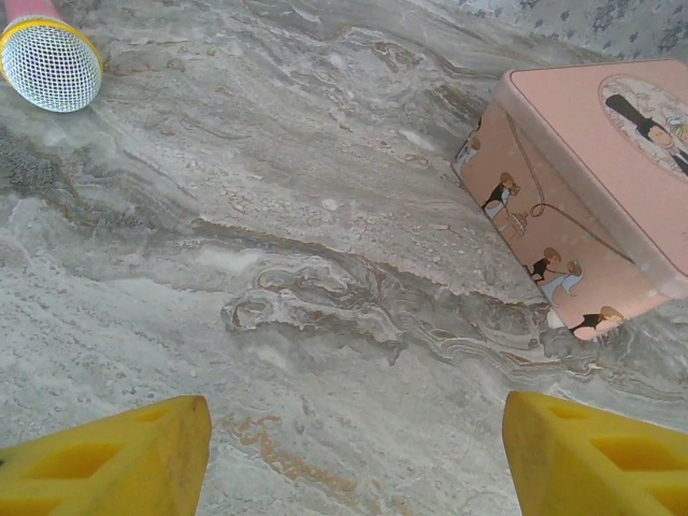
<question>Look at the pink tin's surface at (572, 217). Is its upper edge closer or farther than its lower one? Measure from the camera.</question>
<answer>Closer.</answer>
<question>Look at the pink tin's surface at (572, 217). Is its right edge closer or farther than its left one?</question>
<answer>Closer.</answer>
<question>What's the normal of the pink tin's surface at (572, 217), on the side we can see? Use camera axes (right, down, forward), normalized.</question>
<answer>x=-0.87, y=0.27, z=-0.41</answer>
